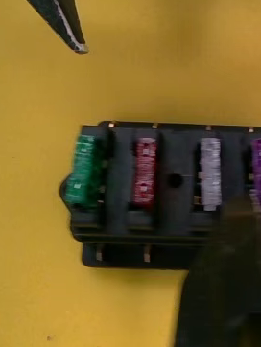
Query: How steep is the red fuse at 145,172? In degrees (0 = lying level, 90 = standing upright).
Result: 4°
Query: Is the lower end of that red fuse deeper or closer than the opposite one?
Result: closer
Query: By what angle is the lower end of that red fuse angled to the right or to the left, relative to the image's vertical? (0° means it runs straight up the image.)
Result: left by 5°
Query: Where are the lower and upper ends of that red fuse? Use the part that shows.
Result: 142,206 and 148,138
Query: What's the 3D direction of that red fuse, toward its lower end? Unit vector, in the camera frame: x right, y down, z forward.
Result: (-0.09, 0.95, -0.30)
